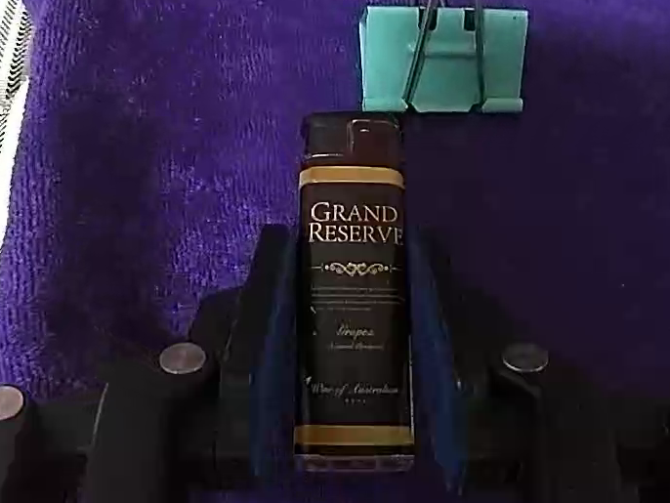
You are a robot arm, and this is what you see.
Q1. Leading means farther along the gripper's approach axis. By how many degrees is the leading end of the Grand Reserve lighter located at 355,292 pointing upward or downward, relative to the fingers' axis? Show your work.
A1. Ends: upper 353,113; lower 357,469
Axis, lower to upper (right, down, forward): [0.00, -0.95, 0.30]
Fingers: [0.01, -0.51, 0.86]
Result: upward by 42°

